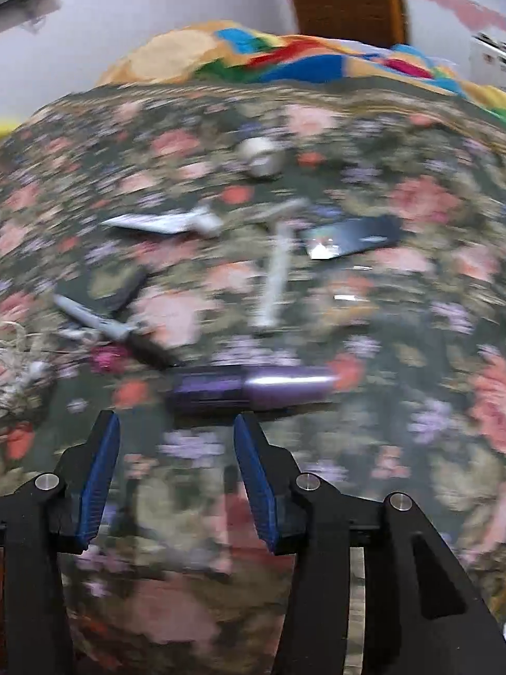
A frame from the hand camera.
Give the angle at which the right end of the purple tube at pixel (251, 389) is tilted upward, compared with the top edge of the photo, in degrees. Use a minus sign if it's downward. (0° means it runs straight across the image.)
4
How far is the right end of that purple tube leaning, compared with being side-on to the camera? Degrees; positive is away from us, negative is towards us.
4
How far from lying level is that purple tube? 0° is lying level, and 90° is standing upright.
7 degrees
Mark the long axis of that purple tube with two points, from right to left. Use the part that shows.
(336, 382) and (165, 394)
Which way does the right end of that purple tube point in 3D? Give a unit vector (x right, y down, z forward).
x=0.99, y=-0.07, z=0.08
